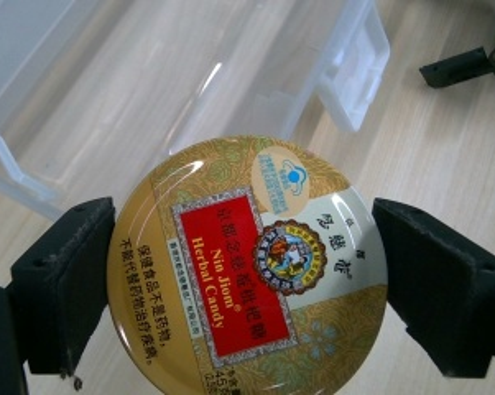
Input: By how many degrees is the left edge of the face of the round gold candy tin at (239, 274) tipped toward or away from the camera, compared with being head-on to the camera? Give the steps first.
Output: Normal (right, down, forward): x=0.10, y=-0.13, z=-0.99
Result: 5 deg toward
